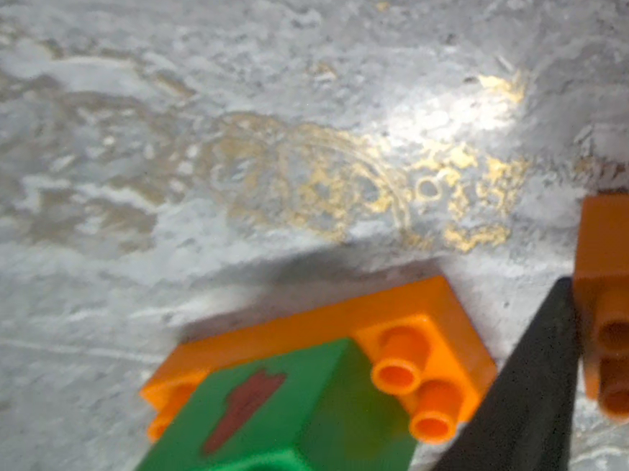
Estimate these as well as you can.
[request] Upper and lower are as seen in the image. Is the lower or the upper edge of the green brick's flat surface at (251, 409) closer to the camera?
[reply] lower
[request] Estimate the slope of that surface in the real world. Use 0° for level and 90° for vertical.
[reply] 89°
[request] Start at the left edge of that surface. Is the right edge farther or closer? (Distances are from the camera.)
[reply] closer
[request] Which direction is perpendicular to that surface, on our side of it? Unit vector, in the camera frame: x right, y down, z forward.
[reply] (-0.50, -0.74, -0.45)
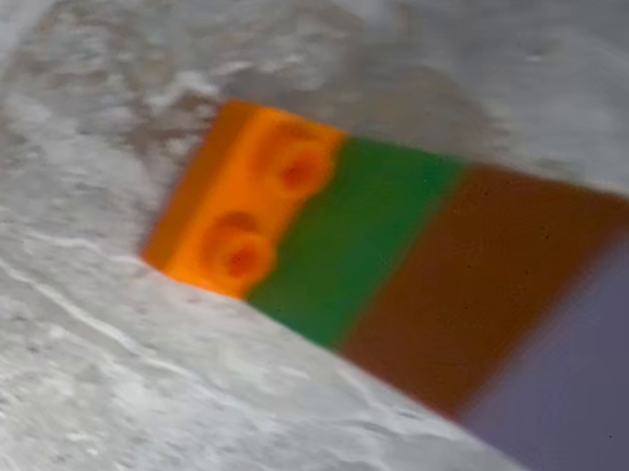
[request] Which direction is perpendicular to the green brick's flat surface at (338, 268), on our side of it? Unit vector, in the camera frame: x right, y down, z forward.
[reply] (-0.53, -0.16, -0.84)
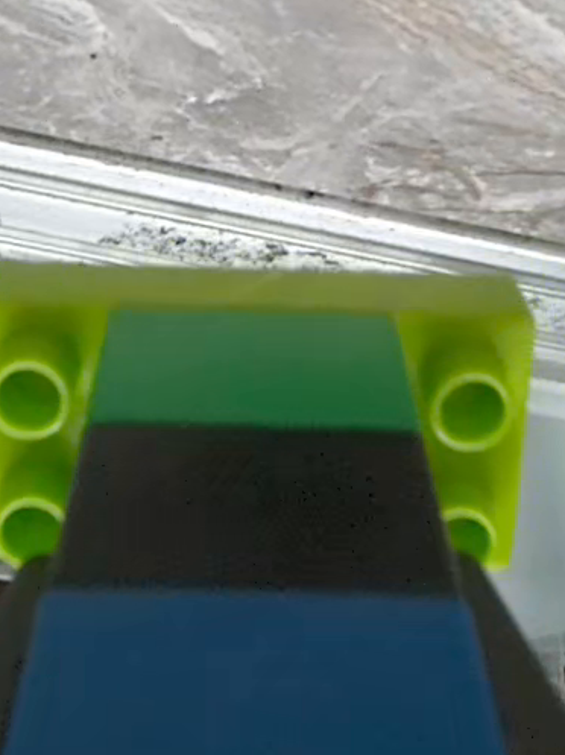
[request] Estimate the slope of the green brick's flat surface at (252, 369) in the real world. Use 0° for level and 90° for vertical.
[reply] 56°
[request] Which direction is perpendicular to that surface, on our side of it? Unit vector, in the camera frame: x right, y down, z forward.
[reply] (0.02, -0.80, -0.60)
